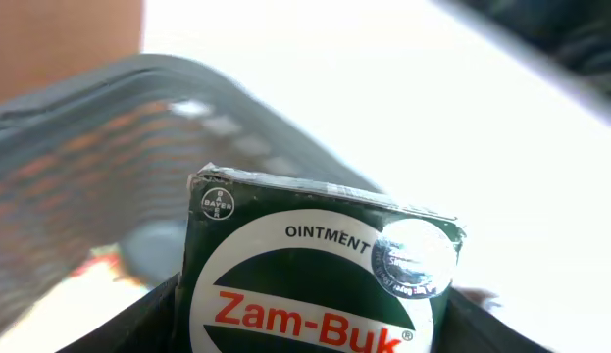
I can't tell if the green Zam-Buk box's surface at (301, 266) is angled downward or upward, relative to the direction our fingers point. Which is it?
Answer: Up
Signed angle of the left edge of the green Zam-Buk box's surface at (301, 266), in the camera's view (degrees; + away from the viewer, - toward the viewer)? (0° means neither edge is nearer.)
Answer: 2
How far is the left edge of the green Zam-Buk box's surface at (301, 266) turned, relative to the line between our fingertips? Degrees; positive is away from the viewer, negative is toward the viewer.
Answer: 3
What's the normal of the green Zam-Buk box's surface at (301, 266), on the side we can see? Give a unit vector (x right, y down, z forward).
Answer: [-0.02, 0.03, -1.00]
